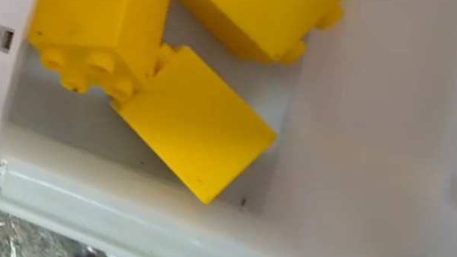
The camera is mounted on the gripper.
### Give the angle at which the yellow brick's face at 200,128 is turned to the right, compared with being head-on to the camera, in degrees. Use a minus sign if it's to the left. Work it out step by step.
Normal (right, down, forward): (0.29, 0.11, -0.95)
Result: 15

